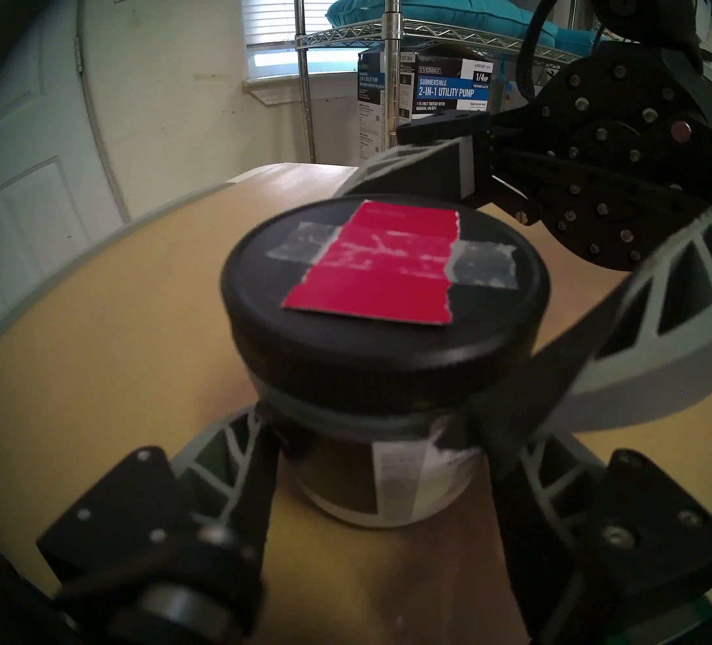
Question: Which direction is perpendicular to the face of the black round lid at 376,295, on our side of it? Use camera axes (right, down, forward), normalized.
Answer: x=-0.04, y=-0.69, z=-0.72

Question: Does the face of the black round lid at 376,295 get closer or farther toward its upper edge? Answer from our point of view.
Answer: Farther

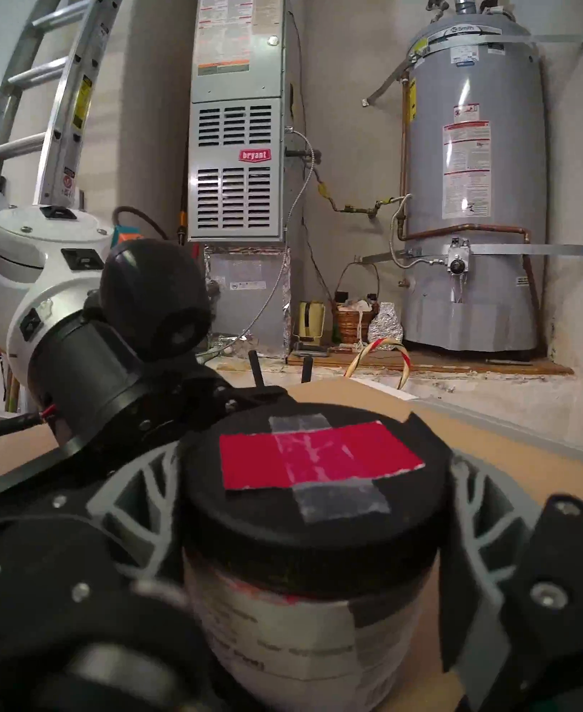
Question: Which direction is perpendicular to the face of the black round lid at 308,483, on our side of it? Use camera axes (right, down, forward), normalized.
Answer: x=0.01, y=-0.94, z=-0.35

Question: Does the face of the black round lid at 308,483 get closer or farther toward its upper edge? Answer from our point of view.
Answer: Farther

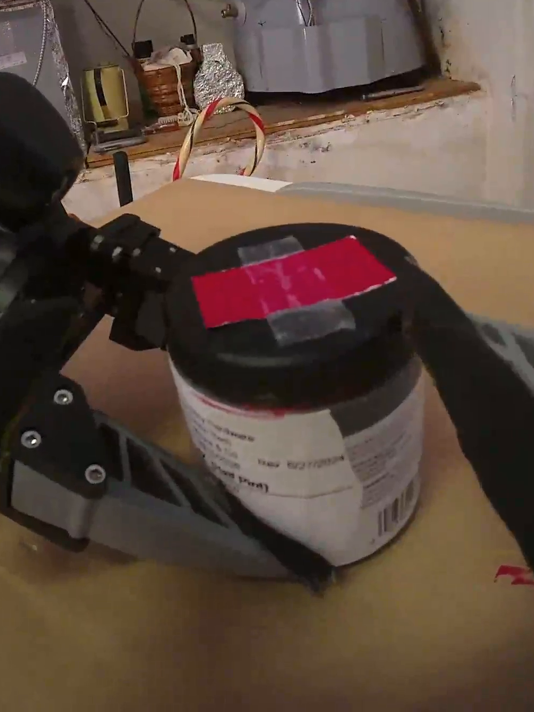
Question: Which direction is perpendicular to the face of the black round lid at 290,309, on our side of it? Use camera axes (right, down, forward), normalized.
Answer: x=-0.11, y=-0.76, z=-0.65

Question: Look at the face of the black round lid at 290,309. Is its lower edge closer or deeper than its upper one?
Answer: Closer

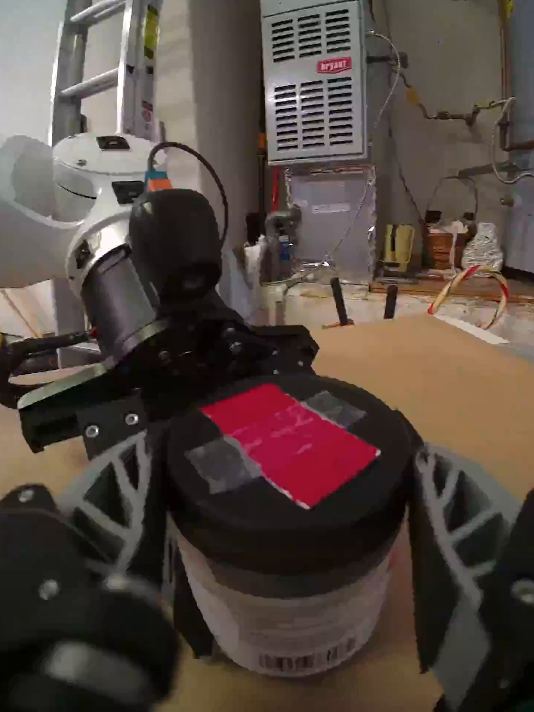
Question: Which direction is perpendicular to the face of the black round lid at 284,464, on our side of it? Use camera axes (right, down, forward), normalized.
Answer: x=-0.04, y=-0.86, z=-0.52

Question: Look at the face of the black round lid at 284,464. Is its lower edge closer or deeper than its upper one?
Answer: Closer

